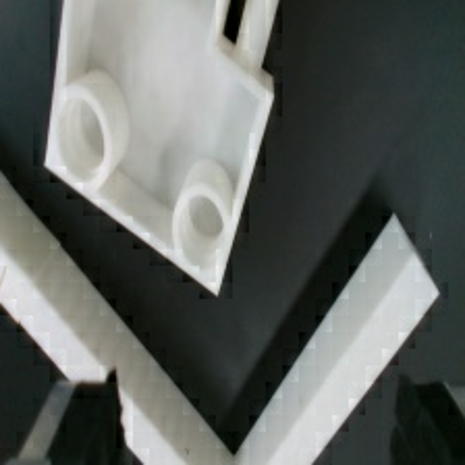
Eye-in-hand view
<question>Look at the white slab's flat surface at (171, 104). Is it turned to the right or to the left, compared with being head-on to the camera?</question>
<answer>left</answer>
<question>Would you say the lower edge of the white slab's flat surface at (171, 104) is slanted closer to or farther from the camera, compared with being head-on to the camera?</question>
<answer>farther</answer>
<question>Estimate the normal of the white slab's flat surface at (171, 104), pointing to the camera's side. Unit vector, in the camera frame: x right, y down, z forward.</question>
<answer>[-0.09, 0.41, -0.91]</answer>
